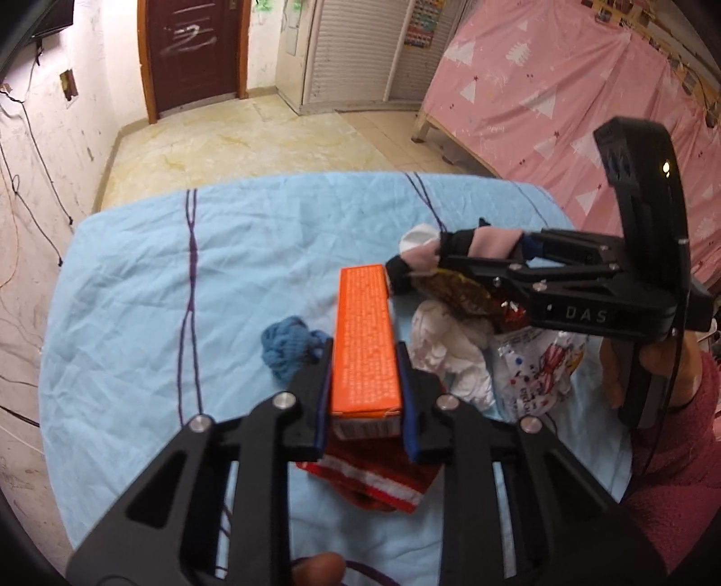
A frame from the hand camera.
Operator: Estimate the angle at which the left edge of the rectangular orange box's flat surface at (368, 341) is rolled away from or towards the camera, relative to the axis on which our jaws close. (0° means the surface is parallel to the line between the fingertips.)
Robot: away by 5°
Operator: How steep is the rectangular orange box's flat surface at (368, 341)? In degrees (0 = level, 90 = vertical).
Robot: 26°
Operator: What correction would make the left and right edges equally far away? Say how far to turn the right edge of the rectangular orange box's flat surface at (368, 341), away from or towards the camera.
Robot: turn it away from the camera by 6°
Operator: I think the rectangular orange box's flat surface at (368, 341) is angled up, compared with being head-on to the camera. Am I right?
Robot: yes
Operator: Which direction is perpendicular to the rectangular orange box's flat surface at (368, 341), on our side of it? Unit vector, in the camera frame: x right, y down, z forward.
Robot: x=-0.09, y=-0.77, z=-0.63
